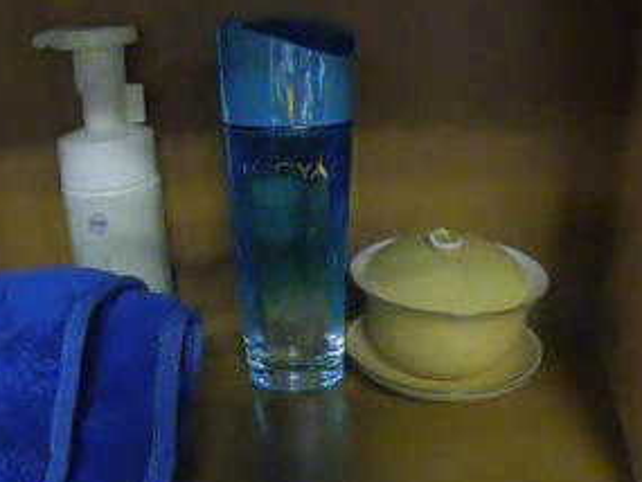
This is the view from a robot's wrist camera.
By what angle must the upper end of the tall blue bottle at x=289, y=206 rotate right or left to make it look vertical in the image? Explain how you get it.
Ends: upper x=286, y=18; lower x=295, y=394
Result: turn it right by 1°
